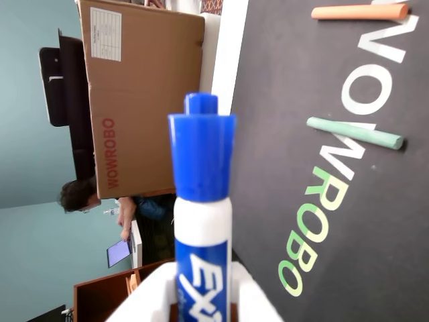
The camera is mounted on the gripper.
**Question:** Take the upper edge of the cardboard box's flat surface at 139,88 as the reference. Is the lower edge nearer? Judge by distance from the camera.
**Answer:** No.

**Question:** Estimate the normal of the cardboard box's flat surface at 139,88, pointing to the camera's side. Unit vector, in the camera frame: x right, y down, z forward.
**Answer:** [0.36, 0.45, -0.82]

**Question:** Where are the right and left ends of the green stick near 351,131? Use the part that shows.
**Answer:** 401,144 and 307,120

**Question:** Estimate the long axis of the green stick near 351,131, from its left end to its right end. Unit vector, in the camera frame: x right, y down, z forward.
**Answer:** [0.45, 0.34, -0.83]

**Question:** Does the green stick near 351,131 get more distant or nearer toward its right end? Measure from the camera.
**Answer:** Nearer.

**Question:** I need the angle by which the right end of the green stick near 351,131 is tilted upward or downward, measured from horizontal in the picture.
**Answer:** Down by 14°.

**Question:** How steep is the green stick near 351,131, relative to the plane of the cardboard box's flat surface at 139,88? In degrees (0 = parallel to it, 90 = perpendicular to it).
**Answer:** 82°.

